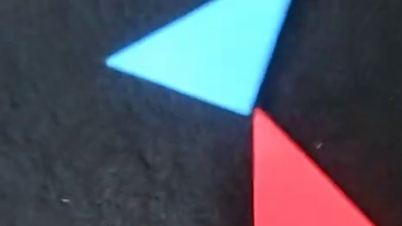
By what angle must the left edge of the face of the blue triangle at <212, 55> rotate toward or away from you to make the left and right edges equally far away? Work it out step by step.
Normal (right, down, forward): [-0.16, 0.16, -0.97]
Result: Turn it 8 degrees toward me.
